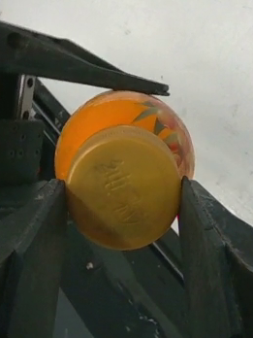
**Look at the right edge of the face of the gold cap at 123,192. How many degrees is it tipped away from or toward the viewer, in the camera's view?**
2 degrees toward the viewer

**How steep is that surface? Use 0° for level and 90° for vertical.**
34 degrees

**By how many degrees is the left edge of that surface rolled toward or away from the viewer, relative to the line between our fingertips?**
2 degrees away from the viewer

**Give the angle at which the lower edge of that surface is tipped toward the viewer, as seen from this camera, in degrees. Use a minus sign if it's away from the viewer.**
-12

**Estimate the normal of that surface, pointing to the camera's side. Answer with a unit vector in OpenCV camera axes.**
x=-0.03, y=0.15, z=-0.99

